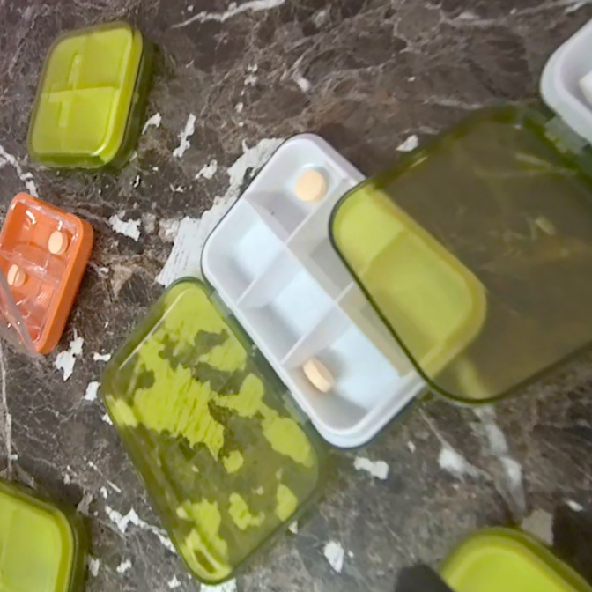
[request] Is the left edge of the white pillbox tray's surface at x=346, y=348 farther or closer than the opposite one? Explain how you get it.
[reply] Normal (right, down, forward): x=-0.51, y=-0.04, z=-0.86
Result: Farther
